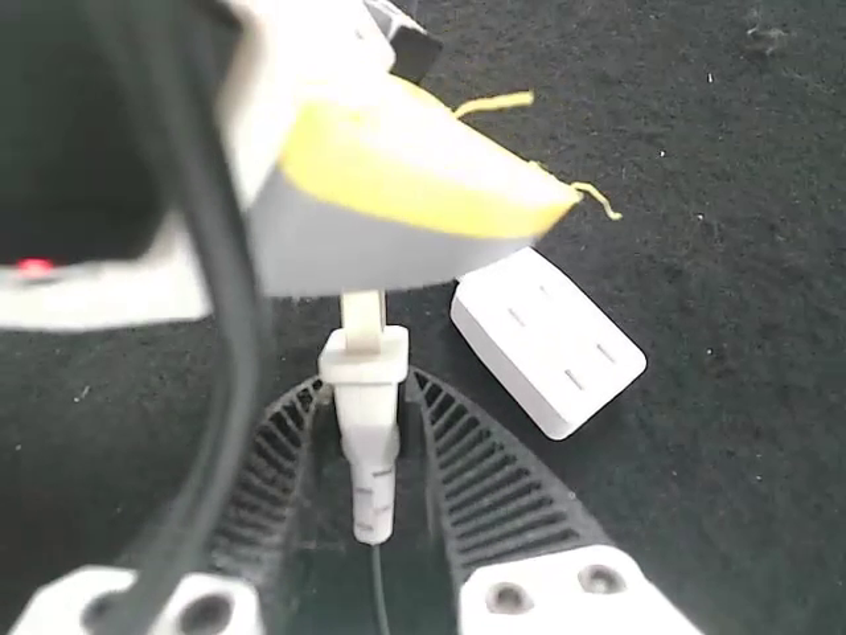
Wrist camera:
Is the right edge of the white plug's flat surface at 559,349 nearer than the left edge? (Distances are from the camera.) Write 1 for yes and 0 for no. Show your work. Normal (right, down, forward): [0.09, -0.38, -0.92]
Result: 0
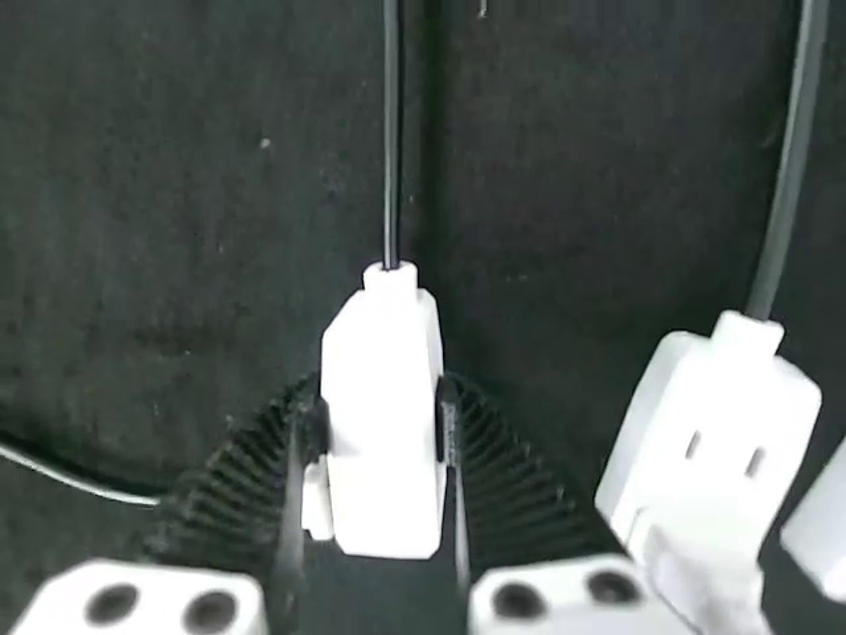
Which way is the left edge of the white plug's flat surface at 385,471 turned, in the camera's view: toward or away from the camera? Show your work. Normal (right, down, forward): [-0.09, 0.34, -0.93]
Result: away
